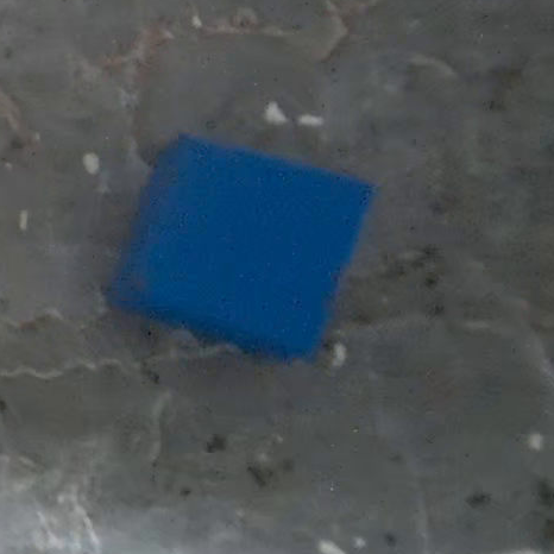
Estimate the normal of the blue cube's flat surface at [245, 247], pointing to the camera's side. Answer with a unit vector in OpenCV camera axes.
(0.35, -0.10, -0.93)
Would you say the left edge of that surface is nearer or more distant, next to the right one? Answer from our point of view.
Nearer.
